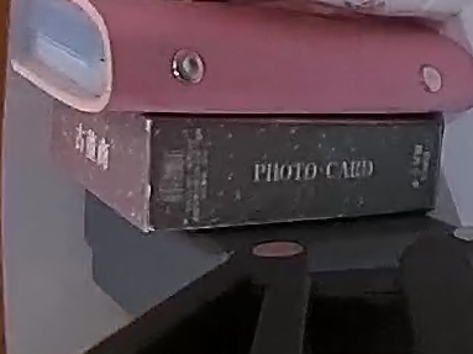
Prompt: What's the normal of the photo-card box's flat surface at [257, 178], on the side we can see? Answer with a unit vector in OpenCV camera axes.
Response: (0.49, 0.28, -0.82)

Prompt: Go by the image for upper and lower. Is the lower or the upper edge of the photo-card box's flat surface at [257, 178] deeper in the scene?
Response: the lower edge

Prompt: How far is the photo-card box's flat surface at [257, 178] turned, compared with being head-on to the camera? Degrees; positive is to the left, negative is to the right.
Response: -32

